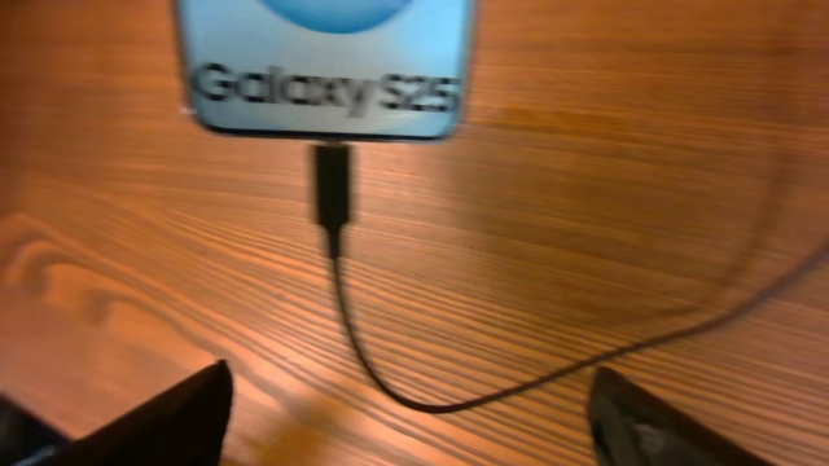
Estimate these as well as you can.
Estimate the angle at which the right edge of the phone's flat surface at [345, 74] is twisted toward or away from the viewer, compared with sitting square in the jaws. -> 7 deg away from the viewer.
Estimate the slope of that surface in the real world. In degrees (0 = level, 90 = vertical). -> 39 deg.
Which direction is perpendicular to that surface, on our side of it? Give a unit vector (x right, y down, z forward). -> x=0.13, y=0.40, z=-0.91
